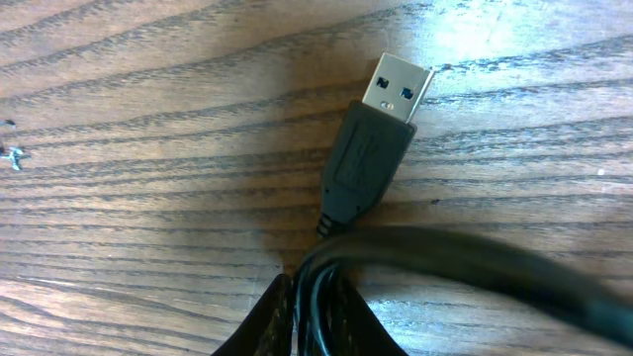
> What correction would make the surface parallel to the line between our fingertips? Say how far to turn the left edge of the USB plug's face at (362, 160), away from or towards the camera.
turn it towards the camera by 14 degrees
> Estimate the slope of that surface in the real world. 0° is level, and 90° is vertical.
7 degrees
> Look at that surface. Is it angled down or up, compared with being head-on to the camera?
down
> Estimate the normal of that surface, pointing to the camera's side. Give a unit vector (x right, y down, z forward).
x=-0.24, y=0.24, z=-0.94
